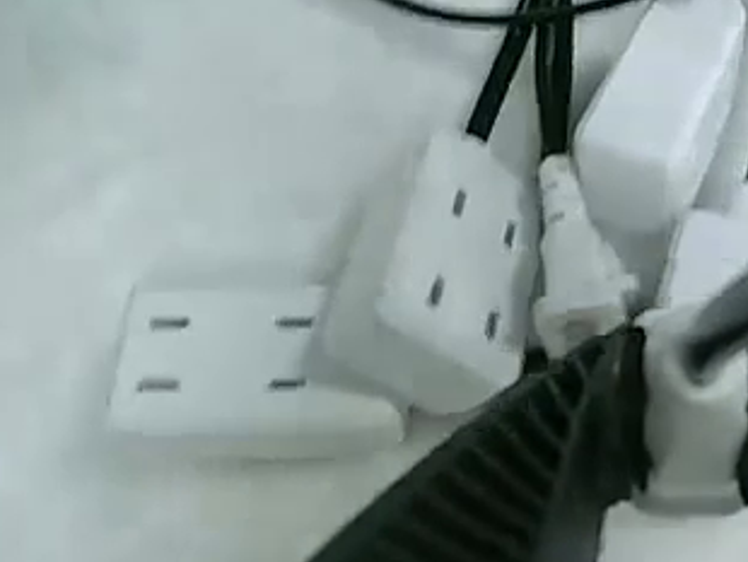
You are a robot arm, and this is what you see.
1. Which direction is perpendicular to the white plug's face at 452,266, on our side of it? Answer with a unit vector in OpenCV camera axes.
x=0.43, y=-0.43, z=-0.79
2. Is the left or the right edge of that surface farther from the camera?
Right.
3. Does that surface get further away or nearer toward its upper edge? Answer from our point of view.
Further away.
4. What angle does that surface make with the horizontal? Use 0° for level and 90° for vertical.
44°.
